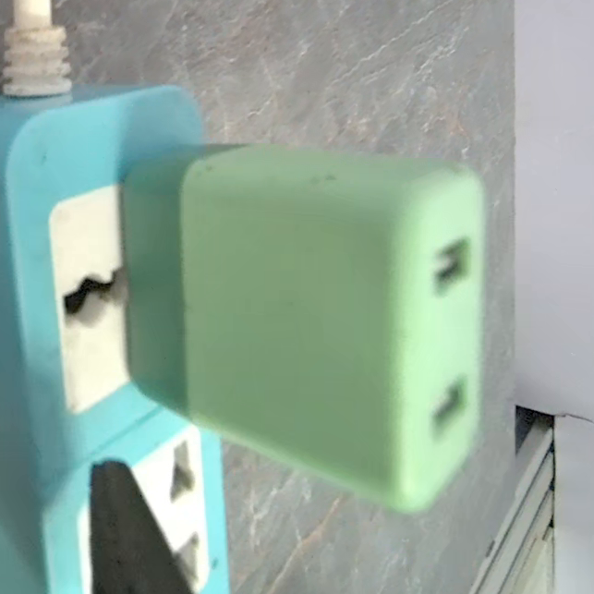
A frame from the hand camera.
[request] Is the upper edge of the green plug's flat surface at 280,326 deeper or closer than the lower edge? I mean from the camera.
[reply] Closer
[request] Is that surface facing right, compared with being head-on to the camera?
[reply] Nope
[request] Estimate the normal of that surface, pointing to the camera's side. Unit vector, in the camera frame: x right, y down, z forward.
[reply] [-0.44, 0.34, -0.83]
